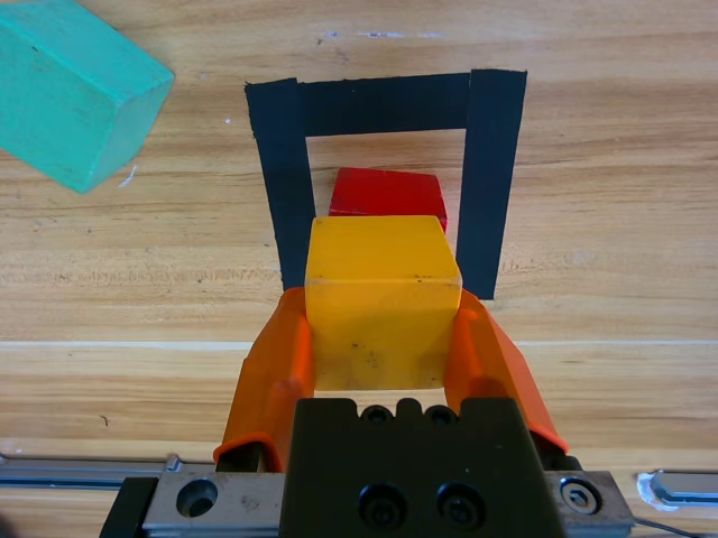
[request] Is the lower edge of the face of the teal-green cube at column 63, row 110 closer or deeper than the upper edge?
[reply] Deeper.
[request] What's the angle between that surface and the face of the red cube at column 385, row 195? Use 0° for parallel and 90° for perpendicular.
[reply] 84 degrees.
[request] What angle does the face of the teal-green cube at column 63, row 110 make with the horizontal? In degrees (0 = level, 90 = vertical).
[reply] 1 degree.
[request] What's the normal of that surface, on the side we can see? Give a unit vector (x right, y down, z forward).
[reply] (-0.04, 0.55, -0.84)
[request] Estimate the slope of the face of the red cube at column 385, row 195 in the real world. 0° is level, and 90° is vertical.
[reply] 84 degrees.
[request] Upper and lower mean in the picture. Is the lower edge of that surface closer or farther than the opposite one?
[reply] Closer.
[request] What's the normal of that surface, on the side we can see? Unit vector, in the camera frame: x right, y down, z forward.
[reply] (0.06, -0.77, -0.63)
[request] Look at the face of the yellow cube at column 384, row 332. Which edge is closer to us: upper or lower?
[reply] Upper.
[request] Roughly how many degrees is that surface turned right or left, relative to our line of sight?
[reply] Right by 4 degrees.
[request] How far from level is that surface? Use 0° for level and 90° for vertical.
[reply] 4 degrees.
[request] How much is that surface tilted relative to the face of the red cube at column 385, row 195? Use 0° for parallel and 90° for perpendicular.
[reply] 82 degrees.
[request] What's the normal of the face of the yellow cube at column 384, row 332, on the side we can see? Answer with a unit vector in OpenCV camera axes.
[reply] (0.01, 0.52, -0.85)
